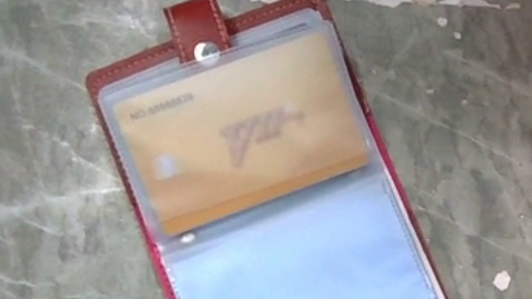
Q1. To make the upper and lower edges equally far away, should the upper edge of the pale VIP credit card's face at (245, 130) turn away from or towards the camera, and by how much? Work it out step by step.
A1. Normal (right, down, forward): [-0.06, -0.04, -1.00]
Result: turn it towards the camera by 4 deg

